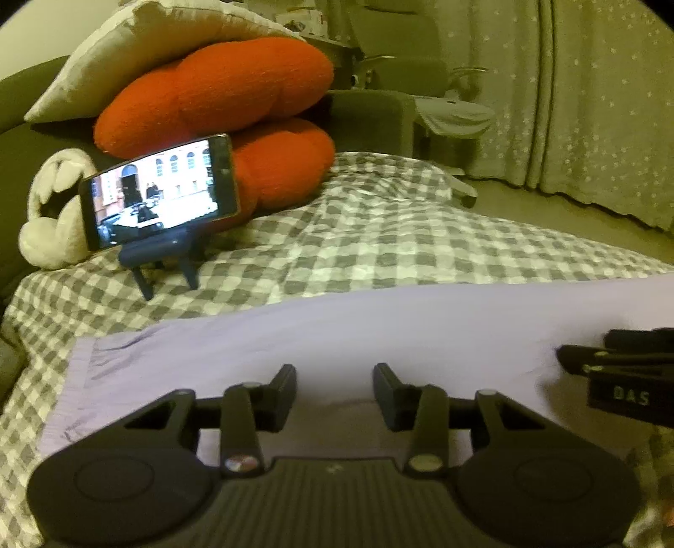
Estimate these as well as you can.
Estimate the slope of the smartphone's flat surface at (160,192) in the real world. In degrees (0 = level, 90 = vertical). 62°
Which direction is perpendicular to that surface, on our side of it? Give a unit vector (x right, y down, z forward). x=0.17, y=0.15, z=-0.97
